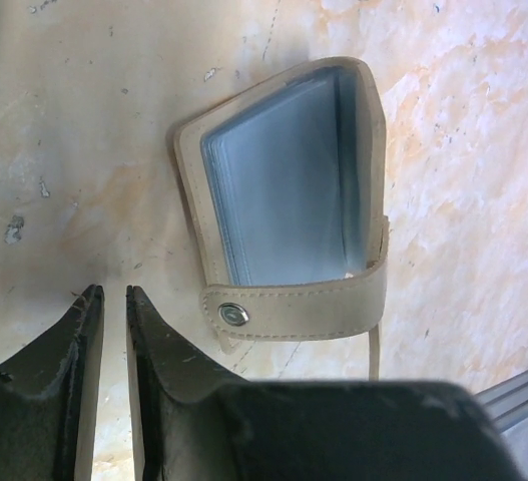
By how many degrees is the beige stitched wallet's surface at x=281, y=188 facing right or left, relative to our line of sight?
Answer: right by 40 deg
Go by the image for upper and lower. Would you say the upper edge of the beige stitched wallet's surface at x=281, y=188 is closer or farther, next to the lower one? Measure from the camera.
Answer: closer
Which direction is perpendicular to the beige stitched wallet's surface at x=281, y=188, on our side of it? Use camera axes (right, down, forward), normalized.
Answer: [0.60, 0.25, -0.76]
